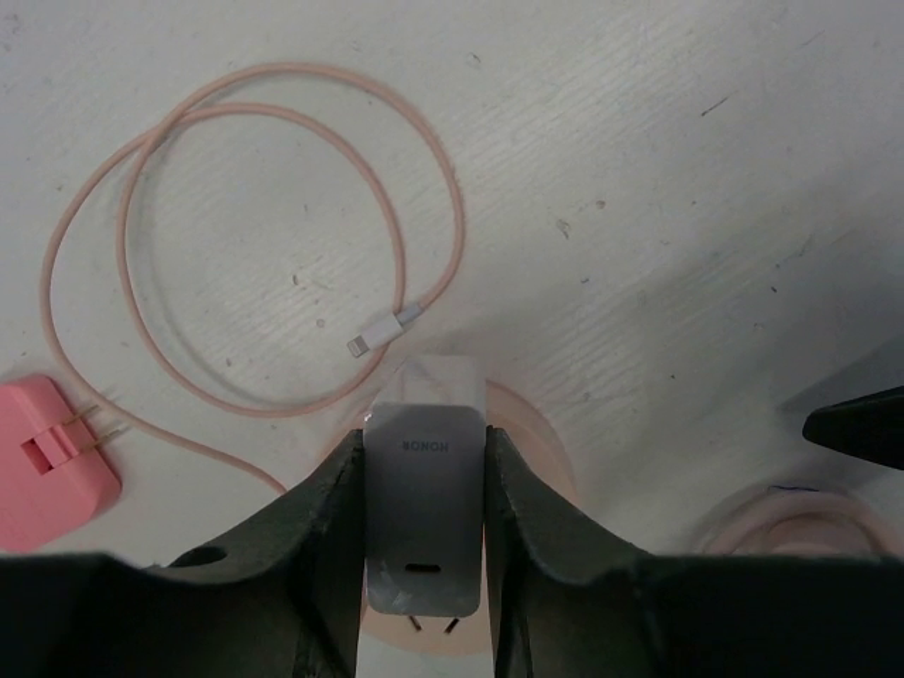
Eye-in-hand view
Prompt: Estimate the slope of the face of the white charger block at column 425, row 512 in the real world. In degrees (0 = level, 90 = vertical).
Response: 3°

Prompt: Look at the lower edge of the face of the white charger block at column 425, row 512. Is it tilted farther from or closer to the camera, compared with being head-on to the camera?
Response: farther

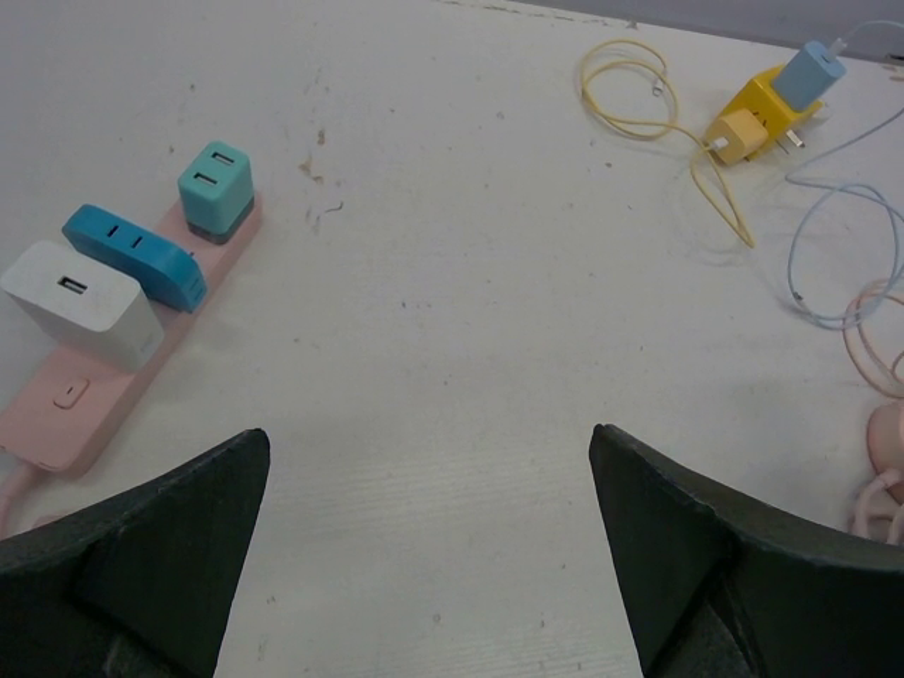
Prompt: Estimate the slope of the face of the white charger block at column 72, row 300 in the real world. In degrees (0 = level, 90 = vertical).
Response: 3°

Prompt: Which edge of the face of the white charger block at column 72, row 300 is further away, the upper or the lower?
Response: upper

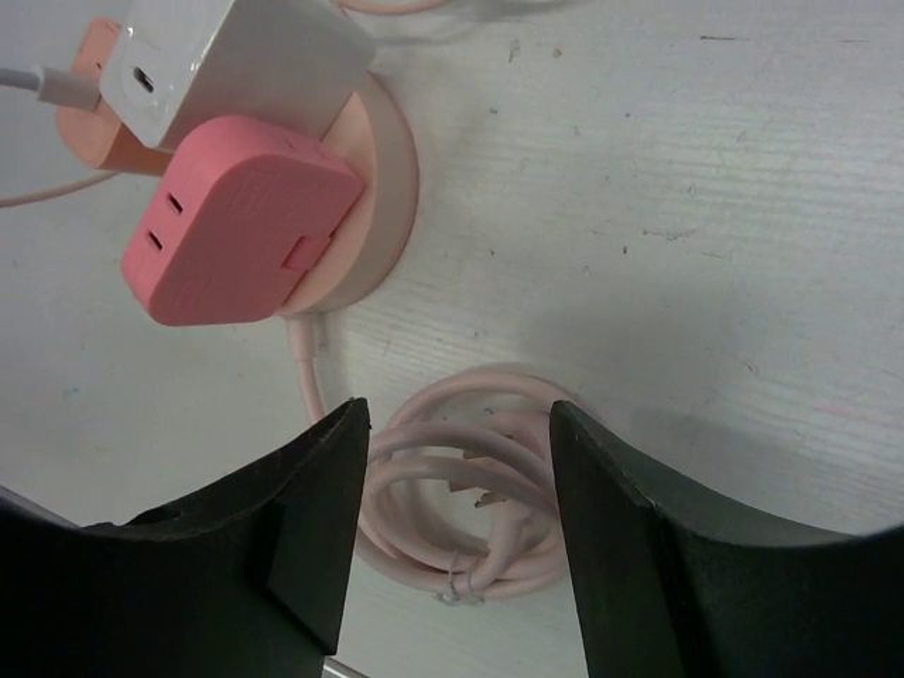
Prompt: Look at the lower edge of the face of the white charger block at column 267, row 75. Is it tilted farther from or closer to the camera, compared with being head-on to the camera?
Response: farther

